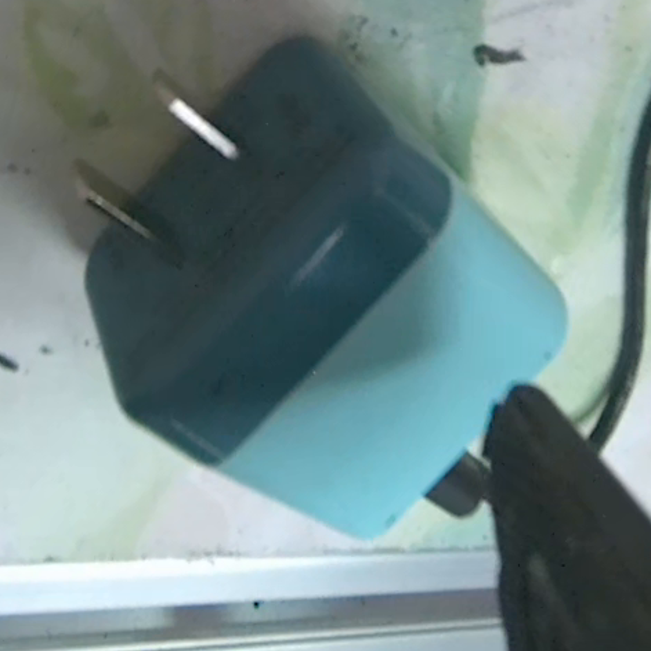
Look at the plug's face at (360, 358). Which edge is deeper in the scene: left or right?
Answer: right
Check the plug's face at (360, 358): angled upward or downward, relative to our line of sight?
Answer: down
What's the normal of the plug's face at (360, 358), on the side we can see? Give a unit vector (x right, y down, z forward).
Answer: (0.42, 0.65, -0.63)
